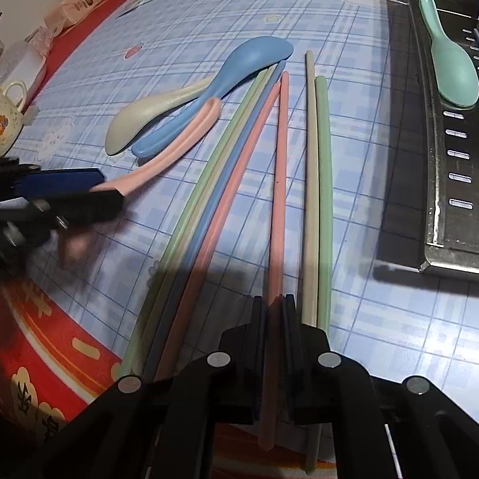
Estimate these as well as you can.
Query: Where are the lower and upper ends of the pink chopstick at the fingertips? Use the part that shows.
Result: [267, 450] and [284, 71]
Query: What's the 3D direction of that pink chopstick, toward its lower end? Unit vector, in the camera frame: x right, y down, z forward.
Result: x=-0.09, y=0.95, z=-0.31
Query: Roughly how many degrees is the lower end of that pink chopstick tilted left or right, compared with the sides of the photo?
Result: Left by 3°.
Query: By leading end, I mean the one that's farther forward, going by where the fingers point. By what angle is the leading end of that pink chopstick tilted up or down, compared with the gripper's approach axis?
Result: Up by 55°.
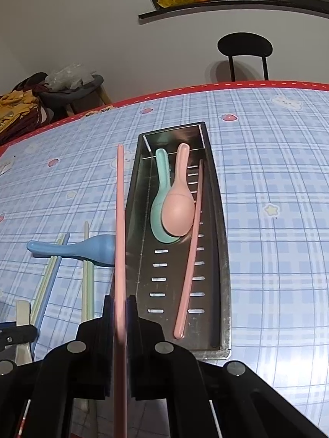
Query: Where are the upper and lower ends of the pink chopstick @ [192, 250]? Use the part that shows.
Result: [202, 160] and [176, 338]
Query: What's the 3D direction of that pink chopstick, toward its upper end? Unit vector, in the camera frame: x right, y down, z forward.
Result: x=0.18, y=-0.78, z=0.60
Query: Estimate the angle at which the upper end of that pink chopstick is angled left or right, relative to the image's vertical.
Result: Right by 8°.
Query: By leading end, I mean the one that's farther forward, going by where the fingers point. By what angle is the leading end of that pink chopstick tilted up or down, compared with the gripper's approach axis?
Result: Up by 45°.
